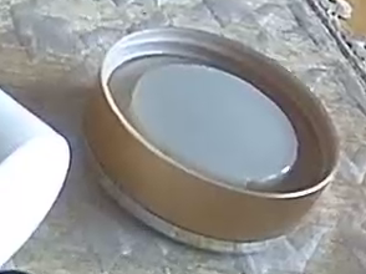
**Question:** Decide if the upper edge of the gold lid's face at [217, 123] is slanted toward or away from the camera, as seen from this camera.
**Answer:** away

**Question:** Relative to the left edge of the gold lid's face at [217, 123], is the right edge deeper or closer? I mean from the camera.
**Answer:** deeper

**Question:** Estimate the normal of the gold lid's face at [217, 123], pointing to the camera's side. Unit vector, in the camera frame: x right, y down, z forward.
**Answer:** x=0.33, y=-0.73, z=-0.59

